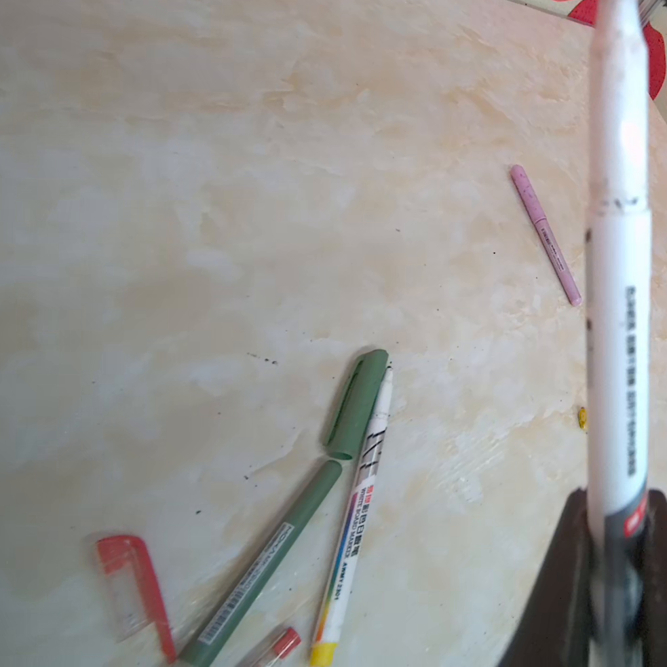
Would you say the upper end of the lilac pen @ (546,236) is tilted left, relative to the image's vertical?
yes
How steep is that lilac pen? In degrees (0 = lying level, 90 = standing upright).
1 degree
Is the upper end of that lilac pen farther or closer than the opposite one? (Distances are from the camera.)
farther
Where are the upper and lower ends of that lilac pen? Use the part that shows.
(513,164) and (578,305)
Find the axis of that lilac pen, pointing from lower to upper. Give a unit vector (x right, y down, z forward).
x=-0.31, y=-0.90, z=0.29
